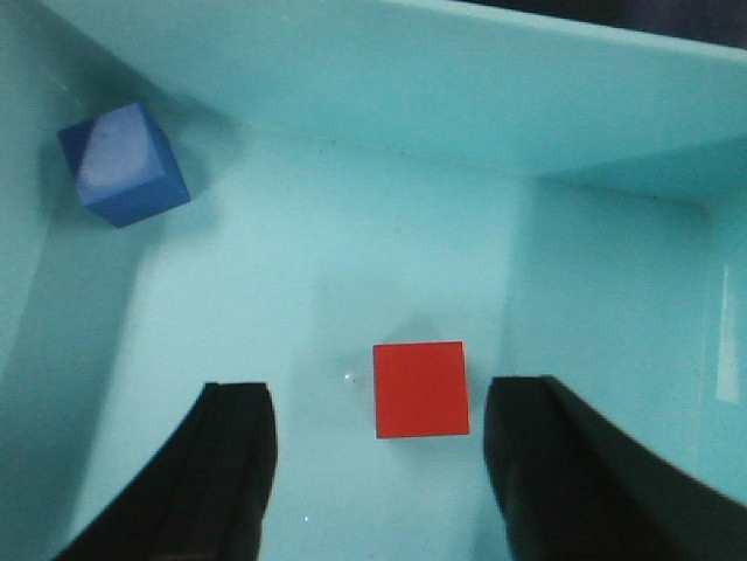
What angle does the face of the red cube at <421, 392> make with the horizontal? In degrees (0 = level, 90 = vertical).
2 degrees
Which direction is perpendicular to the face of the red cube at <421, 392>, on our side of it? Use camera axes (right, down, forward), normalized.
(0.03, -0.20, -0.98)
